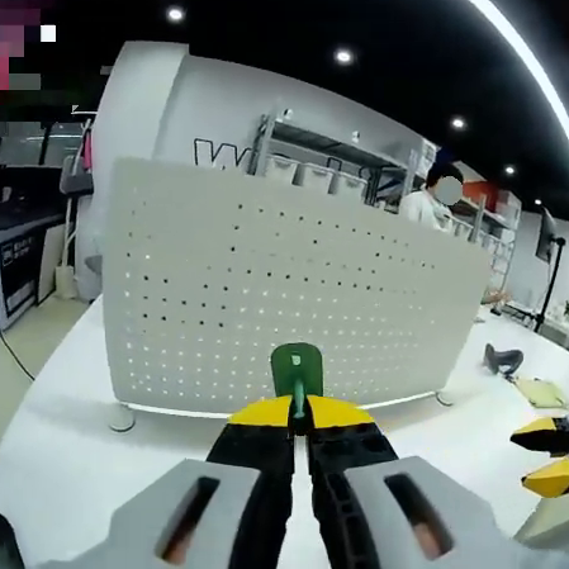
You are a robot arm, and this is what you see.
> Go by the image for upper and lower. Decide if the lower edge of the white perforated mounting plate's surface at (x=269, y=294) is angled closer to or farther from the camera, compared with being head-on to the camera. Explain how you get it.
Normal (right, down, forward): x=0.26, y=0.33, z=-0.91
Result: Farther
